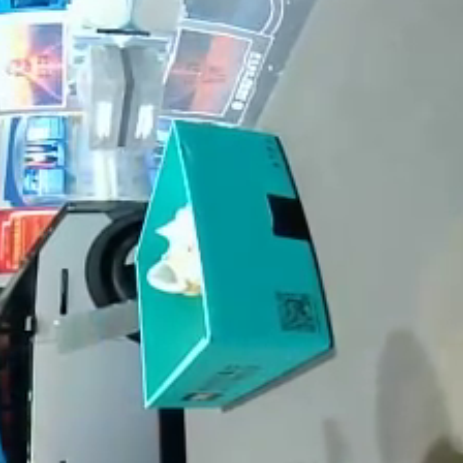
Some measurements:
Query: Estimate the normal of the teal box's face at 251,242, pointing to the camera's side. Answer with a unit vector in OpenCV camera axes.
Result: [0.35, -0.54, -0.76]
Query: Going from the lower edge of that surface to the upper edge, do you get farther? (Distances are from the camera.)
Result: Yes
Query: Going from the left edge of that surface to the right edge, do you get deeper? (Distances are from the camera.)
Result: Yes
